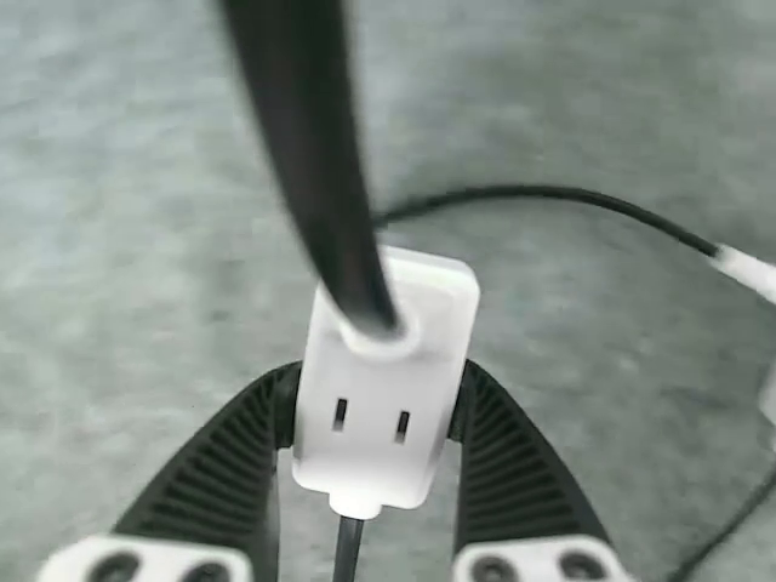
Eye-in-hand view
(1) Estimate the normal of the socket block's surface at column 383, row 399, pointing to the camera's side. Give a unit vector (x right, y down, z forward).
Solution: [0.02, 0.09, -1.00]
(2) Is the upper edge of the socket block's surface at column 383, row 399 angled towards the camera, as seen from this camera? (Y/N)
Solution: Y
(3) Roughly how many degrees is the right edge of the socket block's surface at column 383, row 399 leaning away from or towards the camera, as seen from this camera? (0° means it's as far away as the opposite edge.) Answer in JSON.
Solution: {"direction": "away", "degrees": 1}
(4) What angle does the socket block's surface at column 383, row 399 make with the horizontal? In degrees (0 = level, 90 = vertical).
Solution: 7°.
